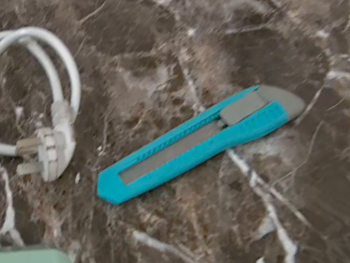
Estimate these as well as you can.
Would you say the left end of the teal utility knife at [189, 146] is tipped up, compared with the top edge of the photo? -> No.
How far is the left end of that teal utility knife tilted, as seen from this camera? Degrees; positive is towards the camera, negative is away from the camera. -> 29
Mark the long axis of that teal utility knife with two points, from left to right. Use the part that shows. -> [98, 195] and [295, 89]
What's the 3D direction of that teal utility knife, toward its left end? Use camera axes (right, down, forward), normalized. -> [-0.79, 0.41, -0.45]
